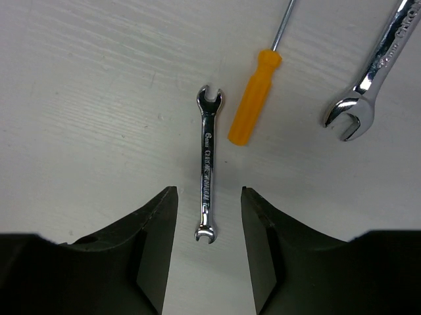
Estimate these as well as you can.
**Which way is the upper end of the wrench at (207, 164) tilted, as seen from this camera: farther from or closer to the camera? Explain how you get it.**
Ends: upper (210, 85); lower (205, 243)
Axis, lower to upper (right, down, forward): (0.03, -0.89, -0.45)
Result: Closer to the camera

